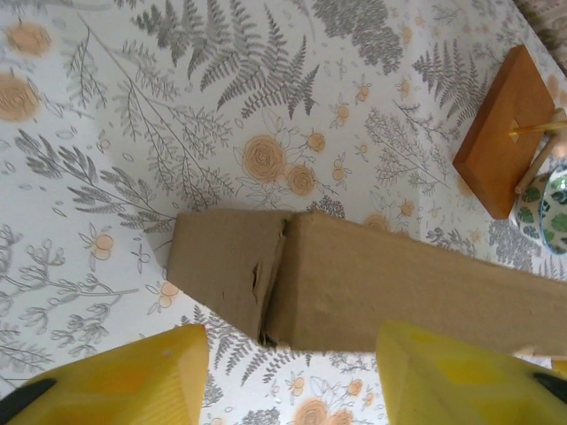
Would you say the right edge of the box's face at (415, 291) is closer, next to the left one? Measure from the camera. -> No.
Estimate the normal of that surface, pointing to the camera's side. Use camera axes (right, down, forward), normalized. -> [0.53, -0.08, -0.85]
